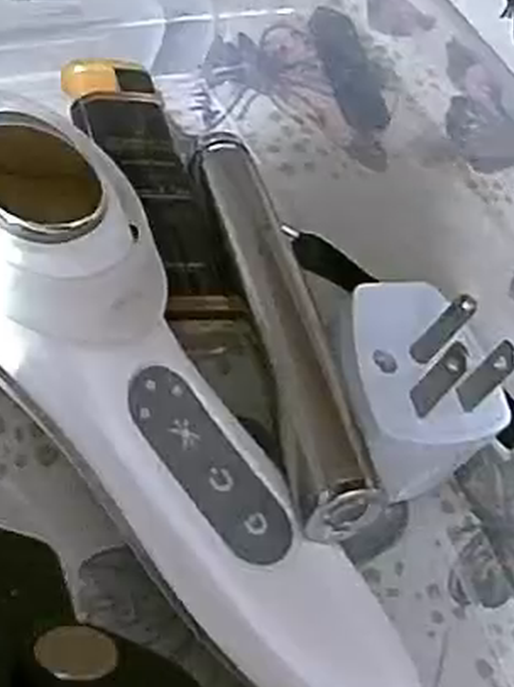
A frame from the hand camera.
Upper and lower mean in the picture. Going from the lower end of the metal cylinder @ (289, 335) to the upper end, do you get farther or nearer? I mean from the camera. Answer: farther
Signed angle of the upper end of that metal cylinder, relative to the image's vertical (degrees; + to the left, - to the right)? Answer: 19
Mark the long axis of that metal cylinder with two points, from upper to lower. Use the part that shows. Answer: (217, 137) and (351, 535)
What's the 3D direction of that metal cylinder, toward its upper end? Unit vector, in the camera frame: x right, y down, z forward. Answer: x=-0.26, y=-0.79, z=0.56
